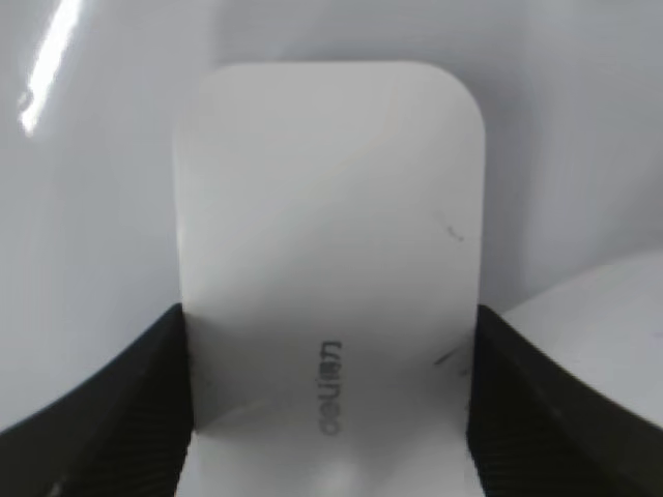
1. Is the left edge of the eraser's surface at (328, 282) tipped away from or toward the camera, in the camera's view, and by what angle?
away by 2 degrees
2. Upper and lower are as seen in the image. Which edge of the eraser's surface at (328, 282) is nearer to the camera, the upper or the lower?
upper
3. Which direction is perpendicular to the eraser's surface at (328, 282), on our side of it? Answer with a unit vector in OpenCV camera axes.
[-0.02, 0.24, -0.97]
